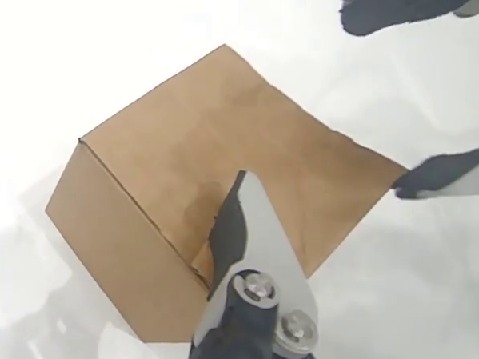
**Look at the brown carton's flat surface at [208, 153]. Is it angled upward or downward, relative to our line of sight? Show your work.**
Normal (right, down, forward): (0.51, -0.34, -0.79)
Result: Upward

